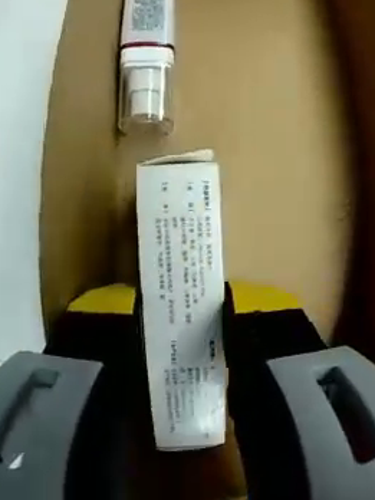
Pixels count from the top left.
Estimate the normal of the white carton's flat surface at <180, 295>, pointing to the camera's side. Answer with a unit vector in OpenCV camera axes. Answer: x=0.08, y=0.04, z=-1.00
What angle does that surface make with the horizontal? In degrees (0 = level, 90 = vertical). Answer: 5 degrees.
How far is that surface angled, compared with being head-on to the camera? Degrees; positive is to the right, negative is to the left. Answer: 3
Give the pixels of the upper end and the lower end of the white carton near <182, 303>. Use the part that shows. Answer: <176, 152> and <188, 450>
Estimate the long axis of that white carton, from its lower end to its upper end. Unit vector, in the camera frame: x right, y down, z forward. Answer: x=-0.04, y=-1.00, z=-0.05
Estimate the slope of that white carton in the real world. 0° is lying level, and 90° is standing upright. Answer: 4 degrees.
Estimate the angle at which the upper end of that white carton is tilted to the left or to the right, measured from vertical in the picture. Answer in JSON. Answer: {"direction": "left", "degrees": 2}
